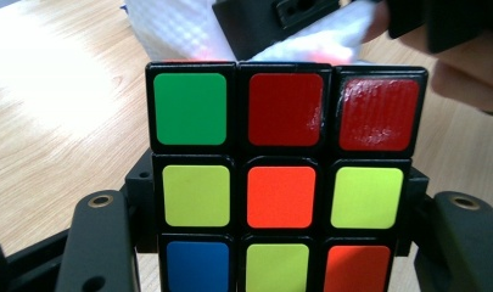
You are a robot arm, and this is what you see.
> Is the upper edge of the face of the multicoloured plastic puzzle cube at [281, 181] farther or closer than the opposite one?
closer
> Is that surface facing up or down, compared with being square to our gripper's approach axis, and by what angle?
up by 5 degrees
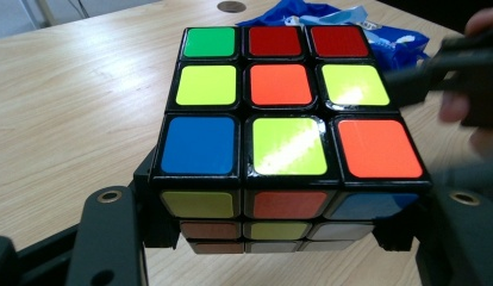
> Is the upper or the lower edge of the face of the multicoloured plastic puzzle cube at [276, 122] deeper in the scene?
upper
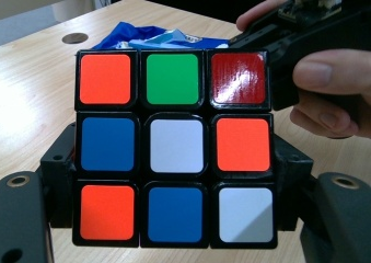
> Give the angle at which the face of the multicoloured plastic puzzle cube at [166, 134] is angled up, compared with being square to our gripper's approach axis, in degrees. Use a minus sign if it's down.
17
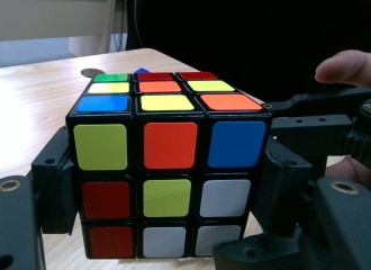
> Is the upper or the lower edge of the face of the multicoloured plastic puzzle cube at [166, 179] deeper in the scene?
lower
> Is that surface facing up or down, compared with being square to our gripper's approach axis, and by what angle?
down by 5 degrees
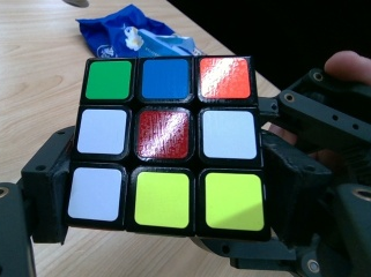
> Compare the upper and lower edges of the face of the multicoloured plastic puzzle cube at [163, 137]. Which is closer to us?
lower
